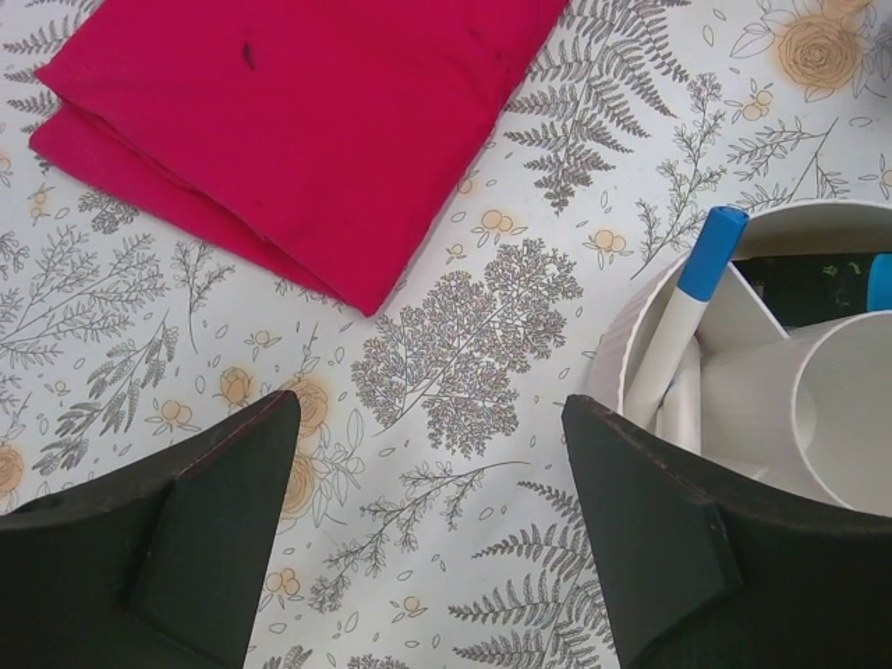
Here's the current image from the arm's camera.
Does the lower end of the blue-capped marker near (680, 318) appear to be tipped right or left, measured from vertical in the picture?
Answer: left
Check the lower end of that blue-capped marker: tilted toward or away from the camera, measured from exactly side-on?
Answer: away
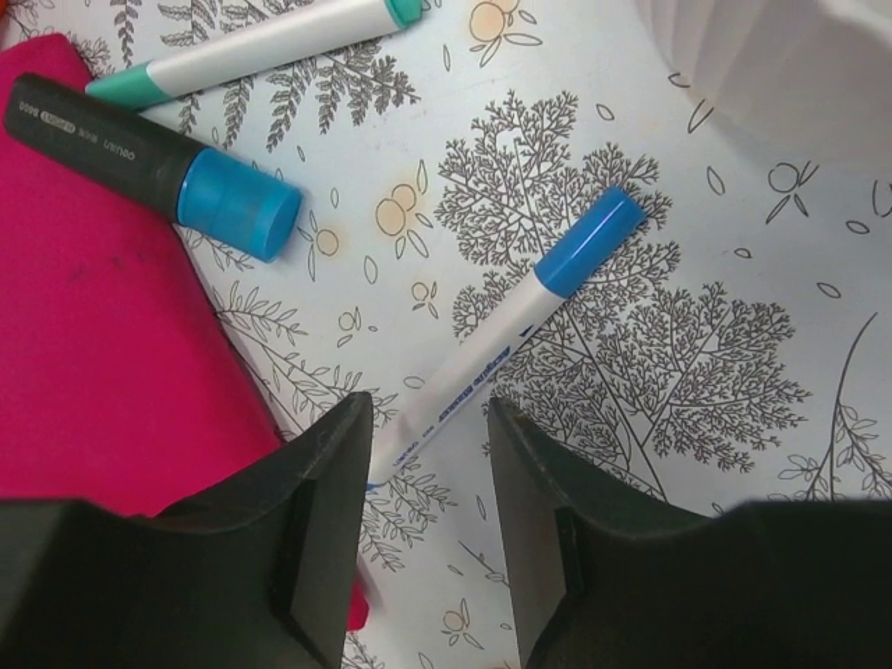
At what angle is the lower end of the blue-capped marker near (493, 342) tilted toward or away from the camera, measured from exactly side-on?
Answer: 30 deg away
